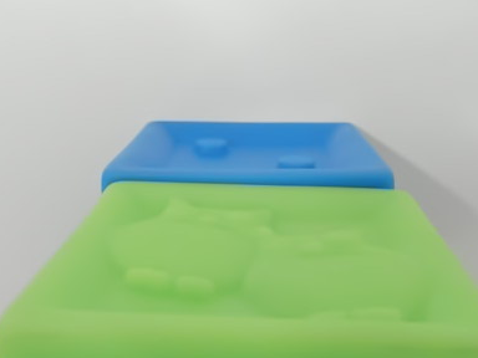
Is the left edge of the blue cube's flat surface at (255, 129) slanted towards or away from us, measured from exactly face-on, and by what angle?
Away by 1 degree.

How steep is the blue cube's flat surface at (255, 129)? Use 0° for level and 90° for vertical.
90 degrees.

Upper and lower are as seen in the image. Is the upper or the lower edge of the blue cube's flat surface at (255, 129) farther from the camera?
Upper.

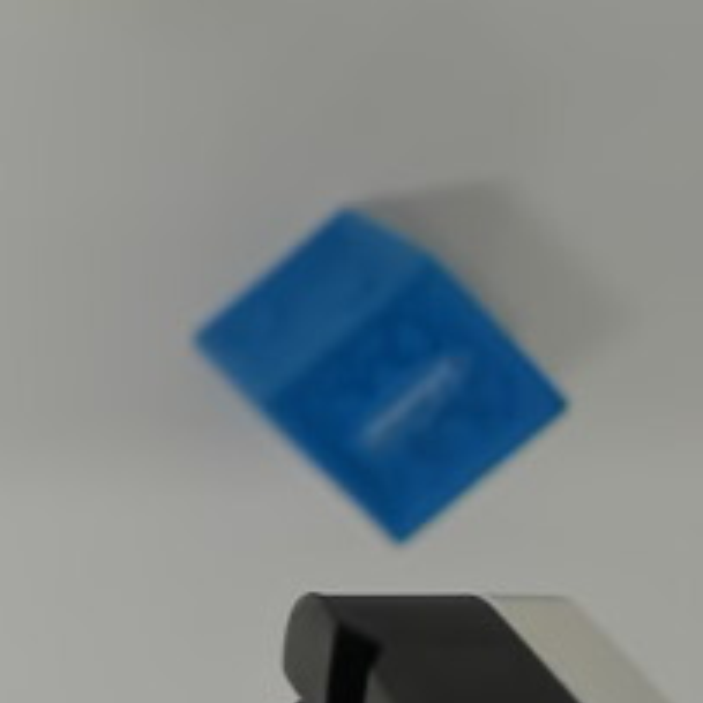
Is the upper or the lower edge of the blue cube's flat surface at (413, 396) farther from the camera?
Lower.

